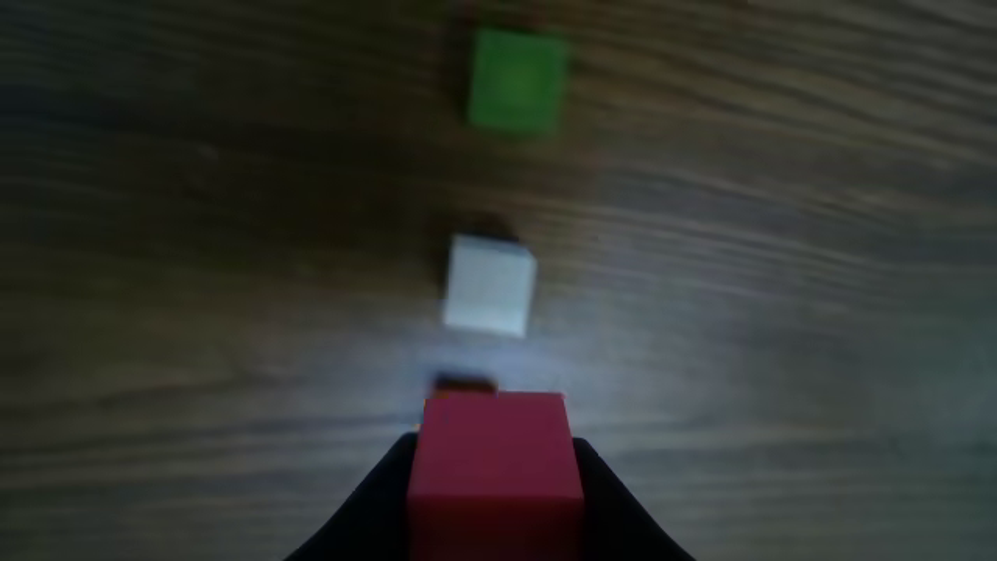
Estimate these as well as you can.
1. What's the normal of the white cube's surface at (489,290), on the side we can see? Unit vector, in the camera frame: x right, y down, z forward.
(0.08, 0.30, -0.95)
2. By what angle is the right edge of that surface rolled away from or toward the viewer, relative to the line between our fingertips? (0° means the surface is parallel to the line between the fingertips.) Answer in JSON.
{"direction": "away", "degrees": 7}
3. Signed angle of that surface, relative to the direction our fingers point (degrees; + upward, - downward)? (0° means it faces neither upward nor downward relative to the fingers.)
9
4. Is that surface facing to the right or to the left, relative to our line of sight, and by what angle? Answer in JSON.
{"direction": "right", "degrees": 4}
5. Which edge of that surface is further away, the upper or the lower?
lower
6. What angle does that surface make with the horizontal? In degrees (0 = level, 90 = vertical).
5°
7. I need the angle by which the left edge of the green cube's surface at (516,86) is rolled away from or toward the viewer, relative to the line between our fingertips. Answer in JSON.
{"direction": "toward", "degrees": 9}
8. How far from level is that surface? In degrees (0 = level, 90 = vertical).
1°
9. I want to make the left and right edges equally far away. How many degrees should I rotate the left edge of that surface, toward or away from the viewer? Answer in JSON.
{"turn": "away", "degrees": 8}
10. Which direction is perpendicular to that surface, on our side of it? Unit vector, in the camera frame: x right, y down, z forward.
(0.10, 0.20, -0.97)
